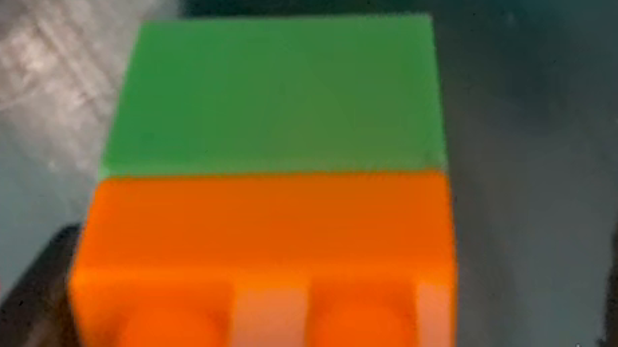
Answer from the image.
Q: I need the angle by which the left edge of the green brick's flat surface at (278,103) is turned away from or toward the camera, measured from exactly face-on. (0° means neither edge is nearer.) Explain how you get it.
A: Normal (right, down, forward): (-0.01, -0.66, -0.75)
Result: 2° away.
